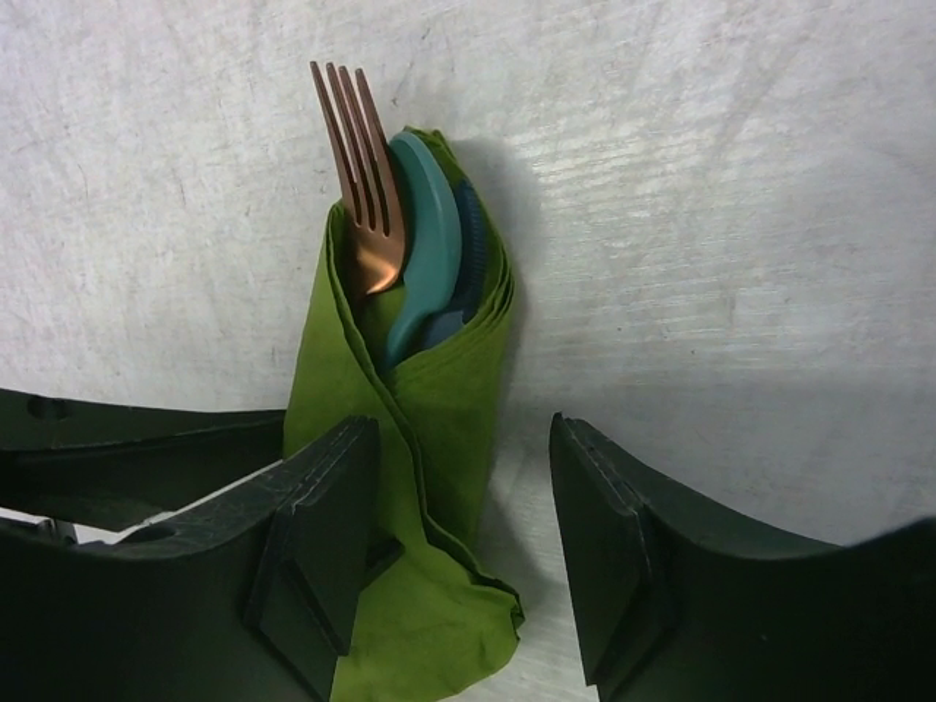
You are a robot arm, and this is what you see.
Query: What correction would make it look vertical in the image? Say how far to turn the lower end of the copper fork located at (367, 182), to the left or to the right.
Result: Turn it 11° left.
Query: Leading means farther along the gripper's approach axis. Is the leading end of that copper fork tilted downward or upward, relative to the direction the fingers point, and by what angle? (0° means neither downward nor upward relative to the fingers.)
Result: 52° up.
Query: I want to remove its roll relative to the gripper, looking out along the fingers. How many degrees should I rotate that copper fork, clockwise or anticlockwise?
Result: Turn it 13° clockwise.
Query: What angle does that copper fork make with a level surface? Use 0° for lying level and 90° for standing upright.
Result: 2°.
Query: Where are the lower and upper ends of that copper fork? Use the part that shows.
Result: (389, 294) and (342, 58)
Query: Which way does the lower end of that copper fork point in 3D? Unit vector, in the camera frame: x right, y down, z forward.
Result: [0.17, 0.96, 0.21]
